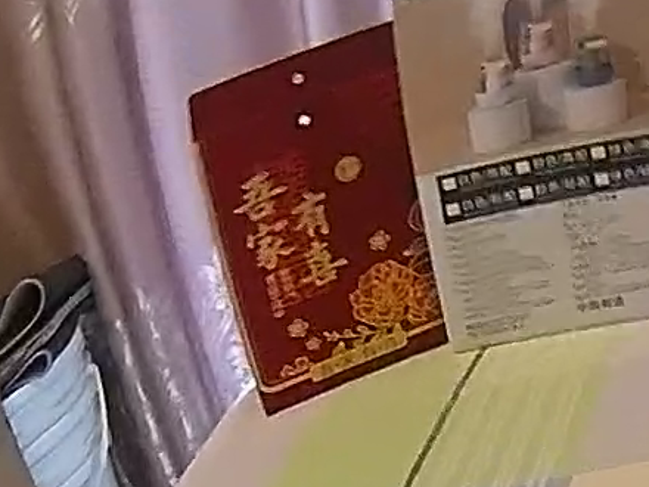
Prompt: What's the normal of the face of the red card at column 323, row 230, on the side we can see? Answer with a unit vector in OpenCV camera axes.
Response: [0.02, 0.25, -0.97]

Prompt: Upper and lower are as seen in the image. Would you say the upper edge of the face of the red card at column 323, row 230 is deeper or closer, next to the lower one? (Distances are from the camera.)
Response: Closer.

